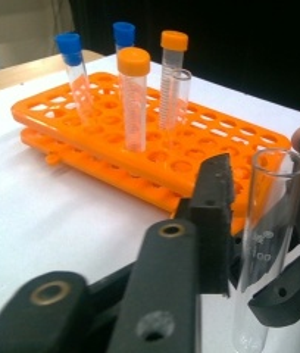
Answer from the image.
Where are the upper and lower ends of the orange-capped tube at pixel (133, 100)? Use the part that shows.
(131, 47) and (136, 150)
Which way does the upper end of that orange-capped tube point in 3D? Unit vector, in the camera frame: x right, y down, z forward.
x=-0.01, y=-0.66, z=-0.75
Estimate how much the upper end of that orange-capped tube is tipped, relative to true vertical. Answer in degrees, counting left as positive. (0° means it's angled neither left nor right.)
0
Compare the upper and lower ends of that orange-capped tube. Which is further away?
the lower end
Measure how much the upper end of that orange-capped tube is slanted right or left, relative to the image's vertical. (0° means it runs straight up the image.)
3° left
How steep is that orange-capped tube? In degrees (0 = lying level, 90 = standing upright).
81°
